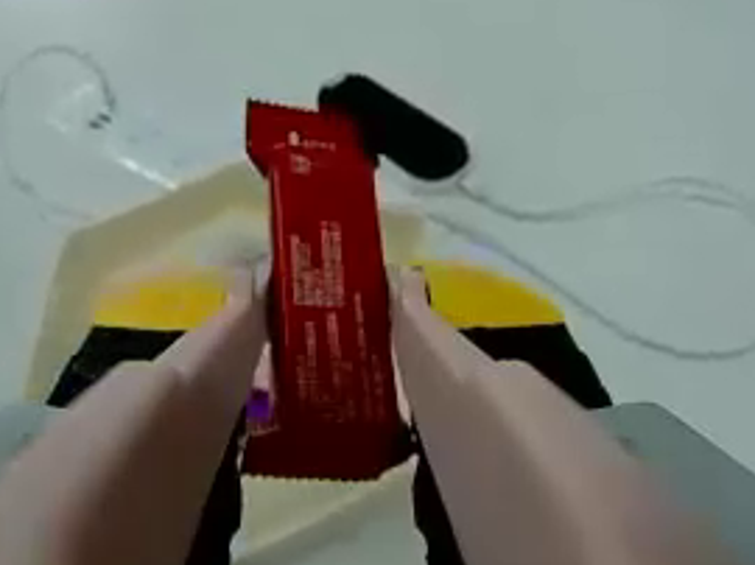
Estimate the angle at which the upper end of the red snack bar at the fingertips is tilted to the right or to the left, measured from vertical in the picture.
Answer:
4 degrees left
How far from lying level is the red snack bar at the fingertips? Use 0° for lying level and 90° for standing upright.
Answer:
6 degrees
